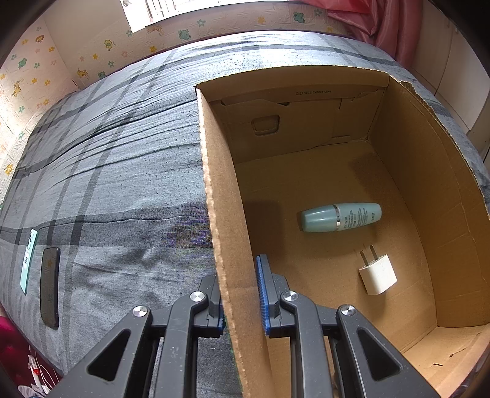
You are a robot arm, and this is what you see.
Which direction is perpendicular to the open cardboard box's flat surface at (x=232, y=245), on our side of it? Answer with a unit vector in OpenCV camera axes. x=0.92, y=-0.33, z=-0.22
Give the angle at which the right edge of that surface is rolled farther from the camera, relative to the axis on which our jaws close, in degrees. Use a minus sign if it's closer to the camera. 65
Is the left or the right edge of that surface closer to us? left
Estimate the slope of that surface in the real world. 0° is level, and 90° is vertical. 75 degrees
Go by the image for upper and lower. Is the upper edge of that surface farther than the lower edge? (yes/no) yes
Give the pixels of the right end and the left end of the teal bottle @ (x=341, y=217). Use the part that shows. (x=382, y=212) and (x=299, y=222)
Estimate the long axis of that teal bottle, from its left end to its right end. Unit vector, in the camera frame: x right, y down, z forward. x=0.99, y=-0.10, z=-0.07
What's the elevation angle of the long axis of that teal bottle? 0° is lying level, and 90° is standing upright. 0 degrees
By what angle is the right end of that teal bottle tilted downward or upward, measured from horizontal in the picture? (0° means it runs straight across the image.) 7 degrees up
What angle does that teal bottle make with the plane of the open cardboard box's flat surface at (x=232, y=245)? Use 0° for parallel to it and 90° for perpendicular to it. 73 degrees
